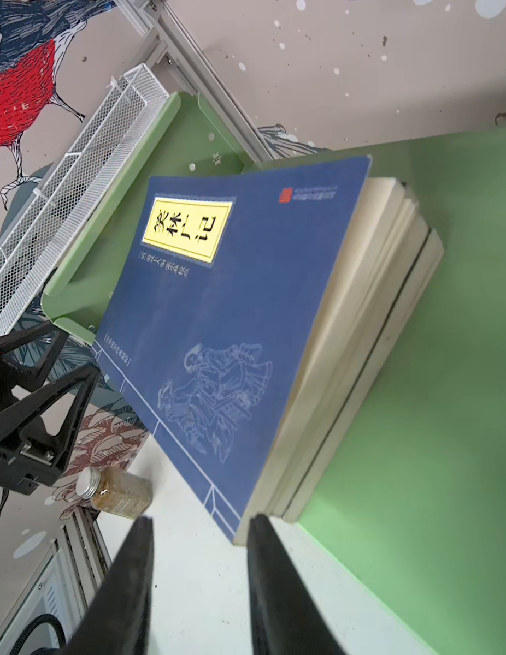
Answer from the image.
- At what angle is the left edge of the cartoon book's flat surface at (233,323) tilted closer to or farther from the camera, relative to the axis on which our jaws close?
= 50 degrees farther
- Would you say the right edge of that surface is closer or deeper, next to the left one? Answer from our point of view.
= closer
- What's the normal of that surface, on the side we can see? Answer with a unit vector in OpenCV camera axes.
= (-0.67, -0.25, -0.70)
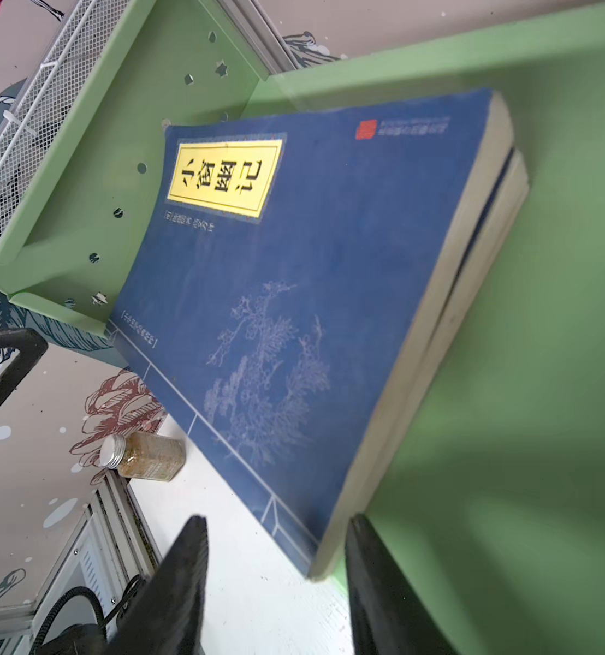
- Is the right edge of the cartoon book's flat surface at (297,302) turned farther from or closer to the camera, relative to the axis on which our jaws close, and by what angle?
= 44 degrees closer
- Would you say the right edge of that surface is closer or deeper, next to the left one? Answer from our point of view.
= closer
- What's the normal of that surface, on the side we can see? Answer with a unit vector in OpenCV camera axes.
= (-0.64, -0.22, -0.74)
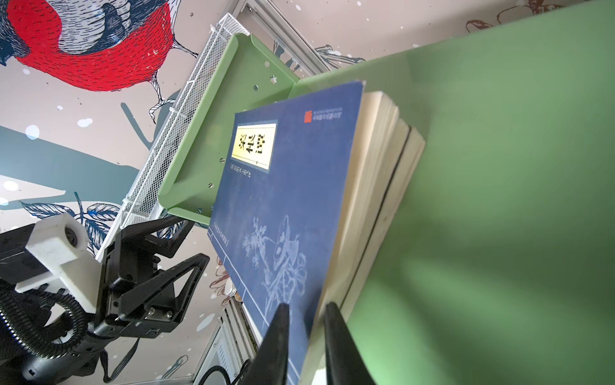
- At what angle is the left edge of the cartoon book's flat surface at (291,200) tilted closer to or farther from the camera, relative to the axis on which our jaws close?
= 53 degrees farther
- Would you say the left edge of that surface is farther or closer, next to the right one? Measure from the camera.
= farther
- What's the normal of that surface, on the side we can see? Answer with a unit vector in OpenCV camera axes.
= (-0.79, -0.14, -0.59)
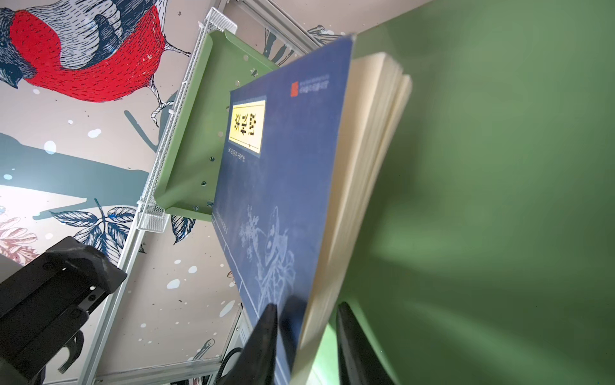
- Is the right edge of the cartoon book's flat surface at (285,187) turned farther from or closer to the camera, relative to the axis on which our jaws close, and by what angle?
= 59 degrees closer
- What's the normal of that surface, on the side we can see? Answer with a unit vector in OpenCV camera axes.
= (-0.85, -0.09, -0.52)
